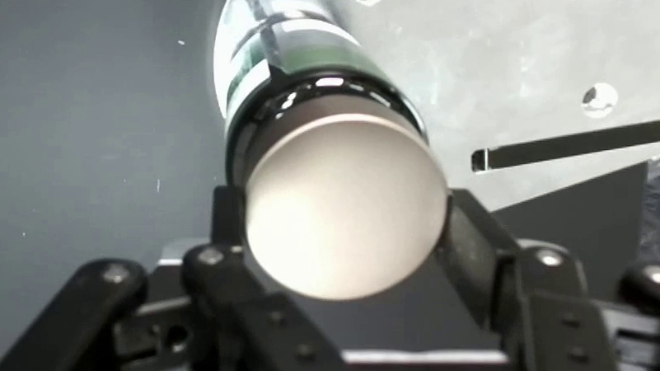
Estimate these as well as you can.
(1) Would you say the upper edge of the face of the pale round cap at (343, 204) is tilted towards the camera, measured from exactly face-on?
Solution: Yes
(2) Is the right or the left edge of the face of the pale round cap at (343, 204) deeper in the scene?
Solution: Right
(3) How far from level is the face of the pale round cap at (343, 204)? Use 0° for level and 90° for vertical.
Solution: 5°
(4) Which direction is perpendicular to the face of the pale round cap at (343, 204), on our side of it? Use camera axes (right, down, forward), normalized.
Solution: x=0.16, y=0.36, z=-0.92
